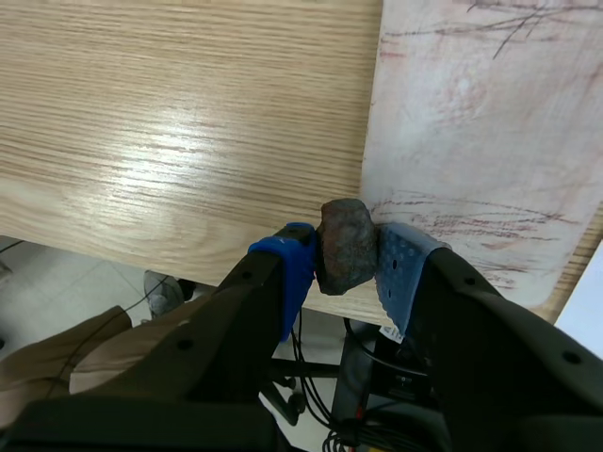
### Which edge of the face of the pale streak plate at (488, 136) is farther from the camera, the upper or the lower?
Lower.

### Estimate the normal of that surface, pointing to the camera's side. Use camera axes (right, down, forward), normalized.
[-0.22, 0.51, -0.83]

